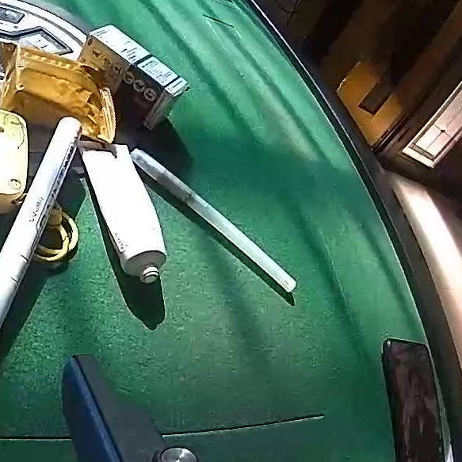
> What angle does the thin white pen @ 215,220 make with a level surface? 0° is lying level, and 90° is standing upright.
1°
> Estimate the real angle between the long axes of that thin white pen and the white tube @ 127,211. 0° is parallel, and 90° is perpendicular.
50°
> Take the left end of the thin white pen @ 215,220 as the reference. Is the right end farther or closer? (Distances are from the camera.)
farther
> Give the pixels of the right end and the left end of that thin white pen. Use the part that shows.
295,293 and 131,152
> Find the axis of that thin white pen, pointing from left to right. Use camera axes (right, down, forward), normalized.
[0.76, 0.63, 0.19]
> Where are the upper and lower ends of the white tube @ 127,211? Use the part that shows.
100,141 and 152,281
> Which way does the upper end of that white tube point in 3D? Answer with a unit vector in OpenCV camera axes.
[-0.39, -0.73, 0.56]
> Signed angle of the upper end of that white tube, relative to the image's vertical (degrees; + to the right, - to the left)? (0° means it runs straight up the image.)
-20
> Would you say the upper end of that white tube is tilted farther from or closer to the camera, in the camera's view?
farther from the camera
